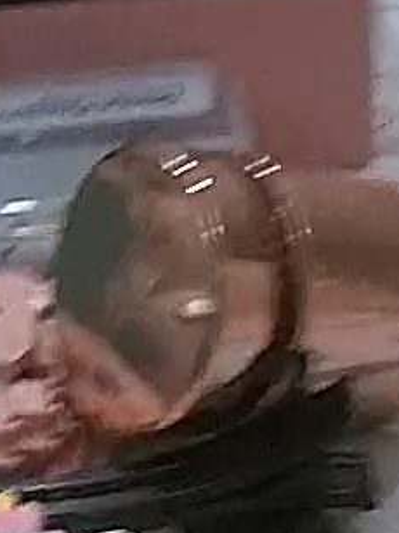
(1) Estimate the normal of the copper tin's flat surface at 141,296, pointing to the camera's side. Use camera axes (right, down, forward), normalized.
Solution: (-0.77, -0.02, -0.64)
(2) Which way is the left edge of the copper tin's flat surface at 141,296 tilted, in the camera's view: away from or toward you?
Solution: away from me
